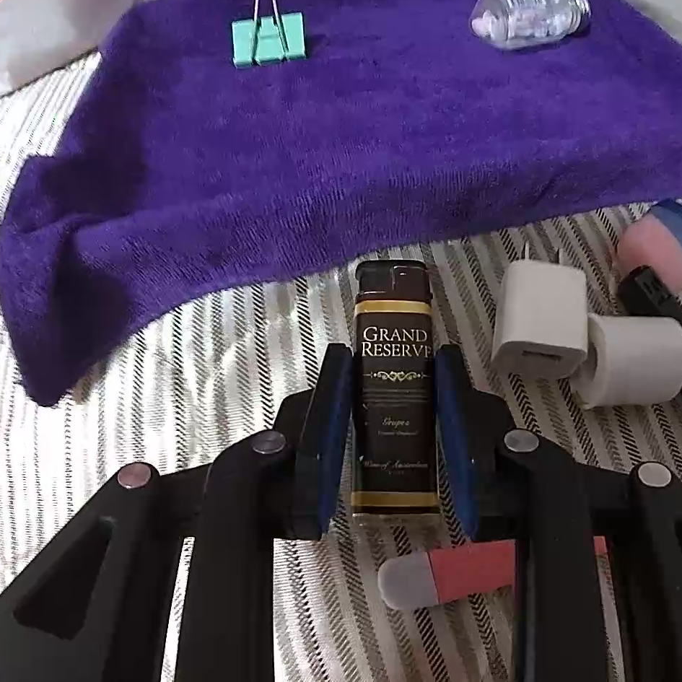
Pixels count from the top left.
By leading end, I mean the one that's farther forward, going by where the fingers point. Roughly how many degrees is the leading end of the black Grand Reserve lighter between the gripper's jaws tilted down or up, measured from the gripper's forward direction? 40 degrees up.
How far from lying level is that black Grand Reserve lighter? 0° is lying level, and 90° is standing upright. 1 degree.
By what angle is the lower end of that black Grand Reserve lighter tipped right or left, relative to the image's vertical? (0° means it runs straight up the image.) 3 degrees right.
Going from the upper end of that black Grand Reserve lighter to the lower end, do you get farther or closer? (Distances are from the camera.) Closer.
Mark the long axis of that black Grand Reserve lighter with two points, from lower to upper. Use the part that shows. (x=400, y=515) and (x=387, y=259)
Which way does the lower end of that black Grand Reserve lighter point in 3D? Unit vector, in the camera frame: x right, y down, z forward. (-0.01, 0.92, -0.38)
